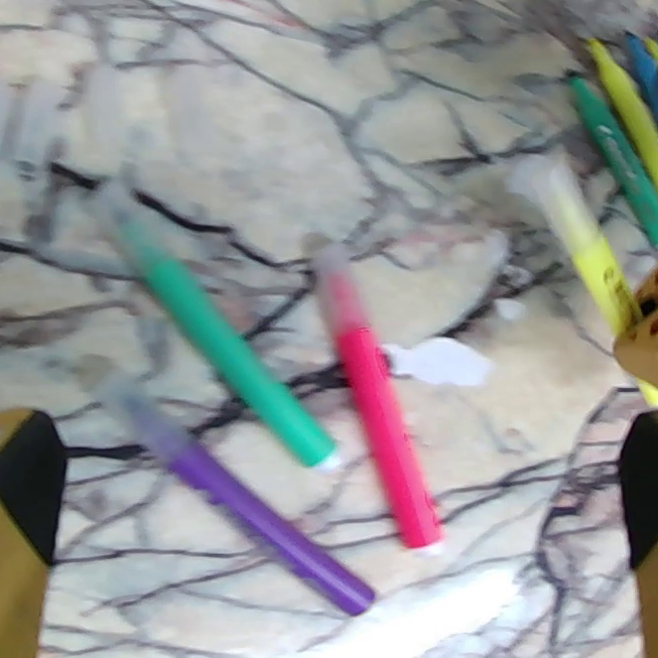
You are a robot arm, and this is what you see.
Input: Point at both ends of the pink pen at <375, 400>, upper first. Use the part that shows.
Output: <324, 246> and <428, 548>
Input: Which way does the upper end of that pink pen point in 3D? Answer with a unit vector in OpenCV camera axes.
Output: [-0.30, -0.94, 0.13]
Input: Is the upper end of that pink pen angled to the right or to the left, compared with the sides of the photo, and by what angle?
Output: Left by 19°
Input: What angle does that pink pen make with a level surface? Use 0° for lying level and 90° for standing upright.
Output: 3°
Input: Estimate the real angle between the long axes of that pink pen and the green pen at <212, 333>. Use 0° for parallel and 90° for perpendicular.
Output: 26°
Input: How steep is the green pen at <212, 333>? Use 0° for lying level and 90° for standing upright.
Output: 3°
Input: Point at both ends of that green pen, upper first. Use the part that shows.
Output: <98, 189> and <334, 467>
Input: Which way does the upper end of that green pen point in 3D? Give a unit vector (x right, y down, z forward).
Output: [-0.66, -0.75, -0.05]
